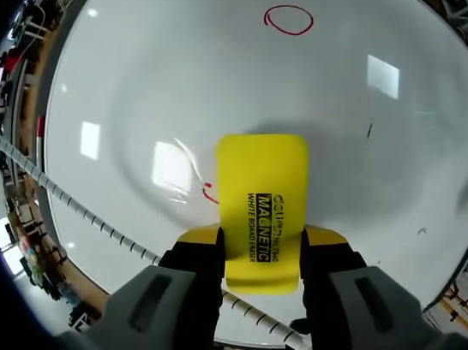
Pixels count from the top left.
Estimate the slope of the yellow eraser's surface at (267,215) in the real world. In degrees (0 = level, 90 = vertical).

5 degrees

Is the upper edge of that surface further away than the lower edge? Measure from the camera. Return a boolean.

False

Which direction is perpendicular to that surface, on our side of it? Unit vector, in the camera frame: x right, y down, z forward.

[-0.16, 0.13, -0.98]

